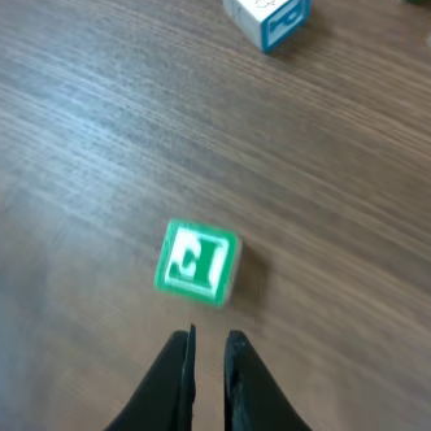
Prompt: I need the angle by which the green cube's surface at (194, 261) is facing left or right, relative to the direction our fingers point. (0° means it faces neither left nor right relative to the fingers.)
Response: 13° left.

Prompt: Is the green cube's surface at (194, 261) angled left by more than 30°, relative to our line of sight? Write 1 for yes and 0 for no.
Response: 0

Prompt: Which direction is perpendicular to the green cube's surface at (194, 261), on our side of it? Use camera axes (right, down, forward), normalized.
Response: x=-0.18, y=-0.08, z=-0.98

